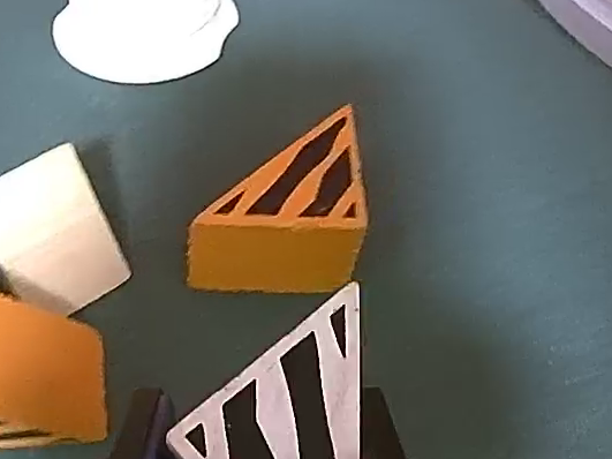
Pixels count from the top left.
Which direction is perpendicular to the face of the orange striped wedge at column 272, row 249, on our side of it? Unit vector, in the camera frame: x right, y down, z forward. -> (0.07, 0.80, -0.60)
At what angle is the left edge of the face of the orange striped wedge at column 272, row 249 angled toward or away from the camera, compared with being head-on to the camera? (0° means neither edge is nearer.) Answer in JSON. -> {"direction": "toward", "degrees": 4}
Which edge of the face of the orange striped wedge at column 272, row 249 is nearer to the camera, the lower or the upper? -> the upper edge
